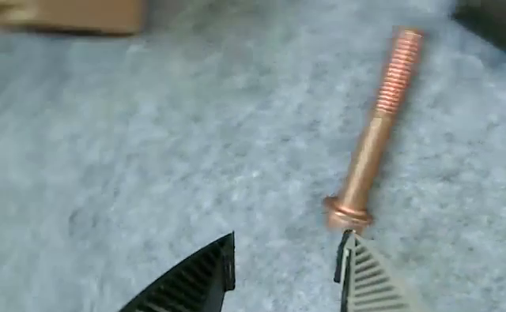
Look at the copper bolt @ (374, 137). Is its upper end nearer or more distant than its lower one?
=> nearer
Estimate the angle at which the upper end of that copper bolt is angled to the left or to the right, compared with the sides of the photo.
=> 20 degrees right
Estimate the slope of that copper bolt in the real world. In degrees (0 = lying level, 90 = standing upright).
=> 3 degrees
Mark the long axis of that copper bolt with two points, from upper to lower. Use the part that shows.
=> (414, 30) and (340, 230)
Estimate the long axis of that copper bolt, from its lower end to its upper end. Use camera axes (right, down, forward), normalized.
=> (0.24, -0.93, -0.27)
